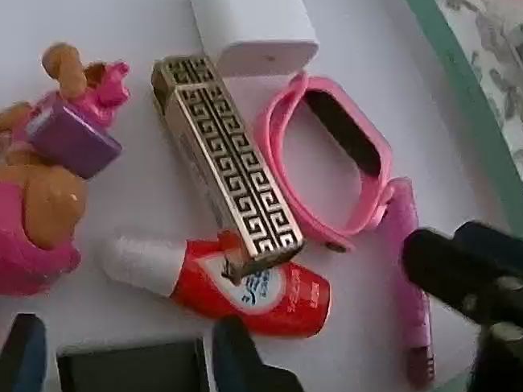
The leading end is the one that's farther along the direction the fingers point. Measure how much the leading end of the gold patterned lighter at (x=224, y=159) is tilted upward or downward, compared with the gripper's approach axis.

47° up.

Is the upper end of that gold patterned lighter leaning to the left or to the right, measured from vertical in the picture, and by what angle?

27° left.

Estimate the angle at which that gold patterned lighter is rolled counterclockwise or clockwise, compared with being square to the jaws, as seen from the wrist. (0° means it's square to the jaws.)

24° CCW.

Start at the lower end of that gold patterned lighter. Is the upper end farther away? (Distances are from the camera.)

Yes.

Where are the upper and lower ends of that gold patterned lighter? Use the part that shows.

(x=169, y=55) and (x=275, y=266)

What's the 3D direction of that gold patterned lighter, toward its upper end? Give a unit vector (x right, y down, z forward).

[-0.42, -0.84, 0.35]

